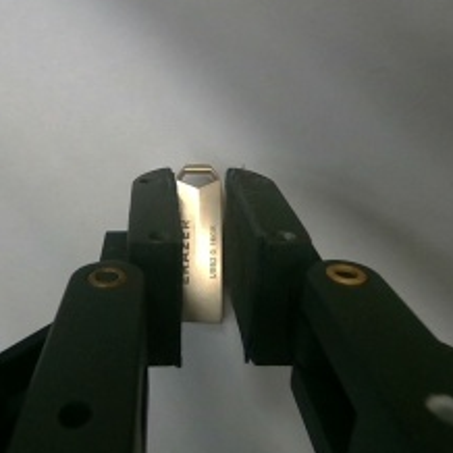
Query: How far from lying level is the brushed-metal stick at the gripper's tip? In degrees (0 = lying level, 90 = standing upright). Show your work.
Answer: Ends: upper <199, 164>; lower <205, 323>
Axis, lower to upper (right, down, forward): x=-0.04, y=-1.00, z=0.08
Up: x=-0.15, y=-0.20, z=-0.97
Result: 7 deg
